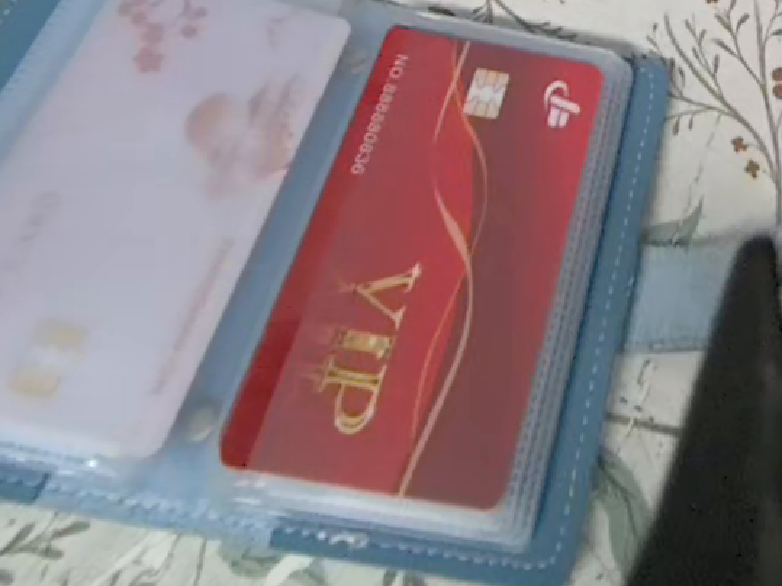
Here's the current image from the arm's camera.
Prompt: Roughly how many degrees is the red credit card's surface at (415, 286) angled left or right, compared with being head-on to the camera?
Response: 6° left.

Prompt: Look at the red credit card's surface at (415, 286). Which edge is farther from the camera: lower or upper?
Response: Upper.

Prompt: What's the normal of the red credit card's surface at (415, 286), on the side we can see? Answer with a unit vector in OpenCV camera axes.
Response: [-0.12, -0.26, -0.96]

